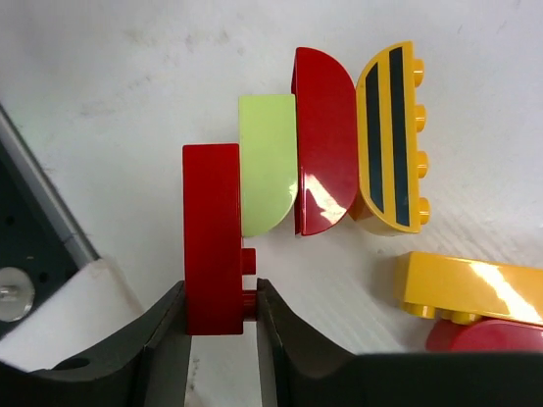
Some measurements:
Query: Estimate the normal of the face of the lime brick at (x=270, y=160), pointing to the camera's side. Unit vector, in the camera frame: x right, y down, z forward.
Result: x=0.03, y=-0.12, z=-0.99
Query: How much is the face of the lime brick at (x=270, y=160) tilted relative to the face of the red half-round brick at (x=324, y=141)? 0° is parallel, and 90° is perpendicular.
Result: 2 deg
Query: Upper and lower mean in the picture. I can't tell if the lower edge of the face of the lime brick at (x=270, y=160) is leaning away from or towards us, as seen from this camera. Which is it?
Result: towards us
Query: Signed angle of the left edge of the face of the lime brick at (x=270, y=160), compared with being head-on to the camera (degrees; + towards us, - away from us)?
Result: 1
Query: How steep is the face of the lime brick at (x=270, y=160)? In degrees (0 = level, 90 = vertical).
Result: 11 deg
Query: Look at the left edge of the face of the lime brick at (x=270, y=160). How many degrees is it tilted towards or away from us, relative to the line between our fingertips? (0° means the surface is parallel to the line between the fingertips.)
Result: 3 deg away from us
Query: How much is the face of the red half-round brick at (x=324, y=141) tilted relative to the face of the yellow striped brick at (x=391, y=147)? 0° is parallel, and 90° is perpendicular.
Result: 3 deg
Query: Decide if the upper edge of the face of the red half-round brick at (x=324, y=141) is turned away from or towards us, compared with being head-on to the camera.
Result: away from us
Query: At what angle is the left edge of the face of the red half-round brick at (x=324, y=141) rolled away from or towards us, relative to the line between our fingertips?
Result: 5 deg away from us
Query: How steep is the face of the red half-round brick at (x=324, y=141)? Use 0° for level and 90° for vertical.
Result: 10 deg
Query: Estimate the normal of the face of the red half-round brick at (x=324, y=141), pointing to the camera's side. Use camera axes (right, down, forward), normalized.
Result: x=-0.01, y=-0.12, z=-0.99
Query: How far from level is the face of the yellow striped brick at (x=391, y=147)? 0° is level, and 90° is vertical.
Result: 12 deg
